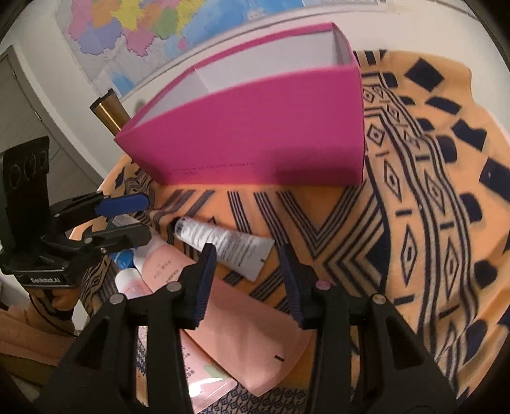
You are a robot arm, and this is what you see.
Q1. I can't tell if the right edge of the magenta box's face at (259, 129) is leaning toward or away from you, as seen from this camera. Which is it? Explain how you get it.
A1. Normal (right, down, forward): (-0.30, 0.85, -0.44)
Result: toward me

